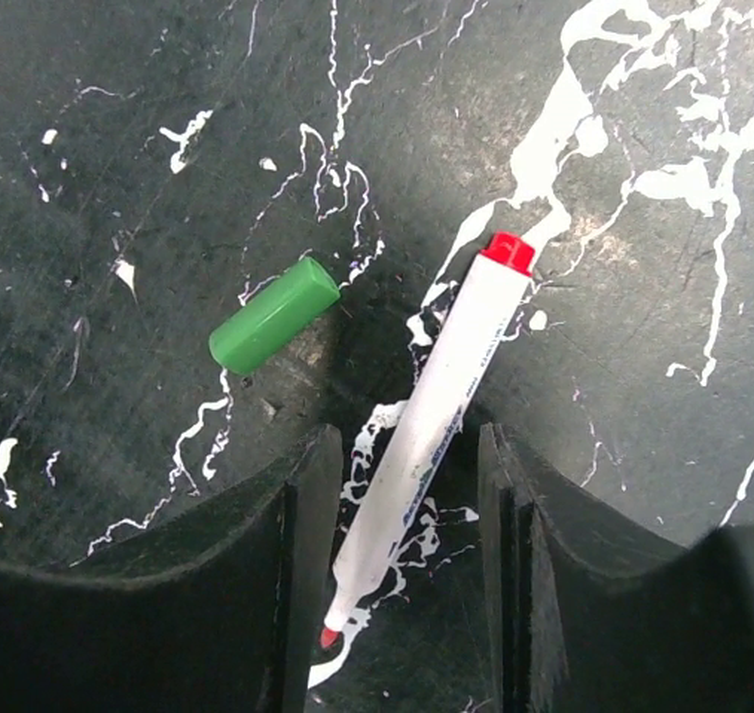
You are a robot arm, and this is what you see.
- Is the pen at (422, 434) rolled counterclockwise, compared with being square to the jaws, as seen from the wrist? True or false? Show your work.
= Ends: upper (516, 236); lower (321, 646)
Axis, lower to upper (right, down, forward): (0.39, -0.89, -0.23)
Fingers: (0.05, -0.76, 0.65)
Result: False.
